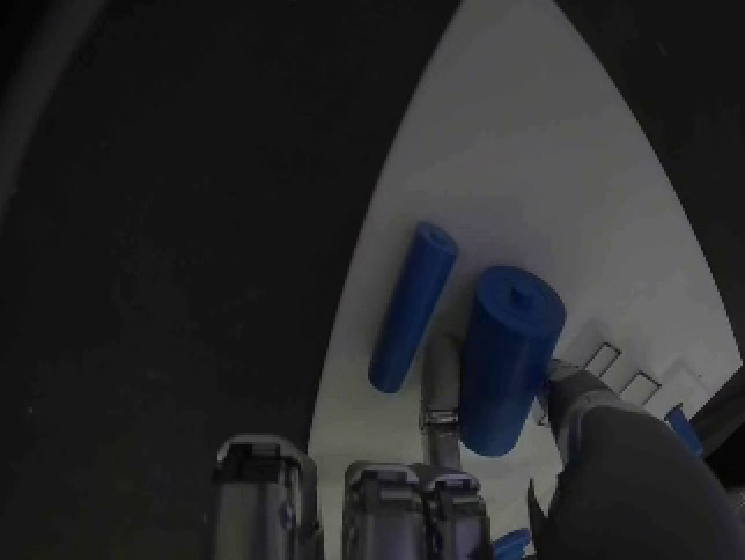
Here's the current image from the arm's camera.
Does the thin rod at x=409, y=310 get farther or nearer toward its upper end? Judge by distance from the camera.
Nearer.
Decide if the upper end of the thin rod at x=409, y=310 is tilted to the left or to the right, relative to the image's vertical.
Right.
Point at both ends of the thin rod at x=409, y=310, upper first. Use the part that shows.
x=441, y=230 and x=380, y=392
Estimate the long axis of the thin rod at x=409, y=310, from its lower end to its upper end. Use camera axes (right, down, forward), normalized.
(0.30, -0.83, -0.47)
